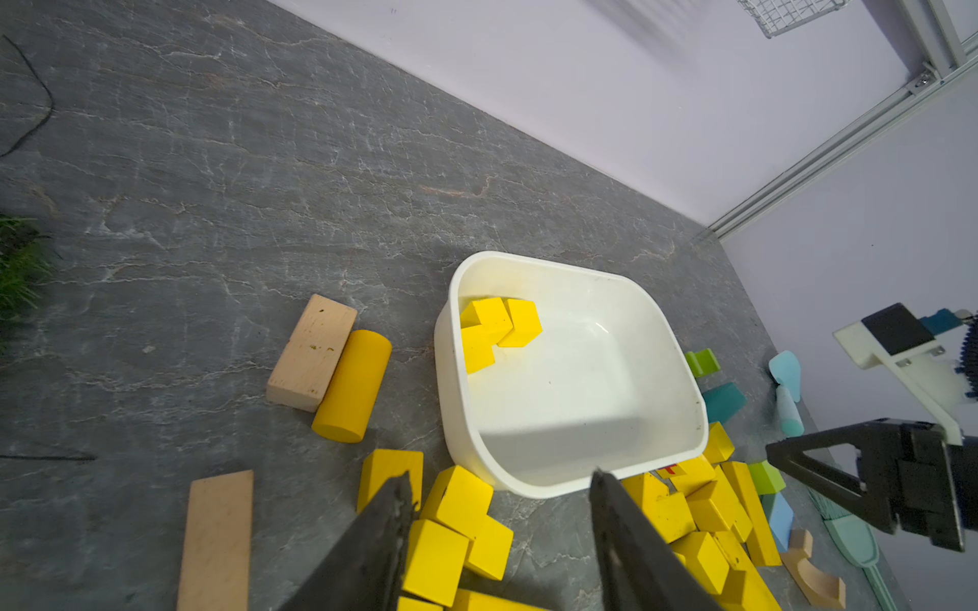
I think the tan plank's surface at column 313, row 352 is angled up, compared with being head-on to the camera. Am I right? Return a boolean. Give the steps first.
Normal (right, down, forward): [0.47, -0.47, -0.75]
Result: True
